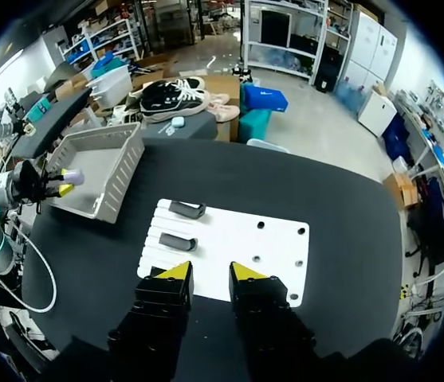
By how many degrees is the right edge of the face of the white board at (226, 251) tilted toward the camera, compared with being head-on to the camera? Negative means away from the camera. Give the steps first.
Normal (right, down, forward): [-0.01, -0.48, -0.88]
Result: -1
